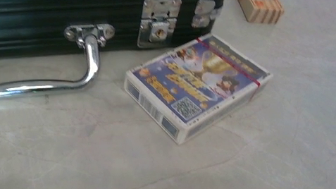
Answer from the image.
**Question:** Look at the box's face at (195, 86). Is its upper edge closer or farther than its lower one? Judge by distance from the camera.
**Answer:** Farther

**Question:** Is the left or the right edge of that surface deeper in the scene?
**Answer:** The right edge

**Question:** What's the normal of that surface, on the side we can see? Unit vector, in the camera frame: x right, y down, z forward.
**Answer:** (0.20, -0.68, -0.71)

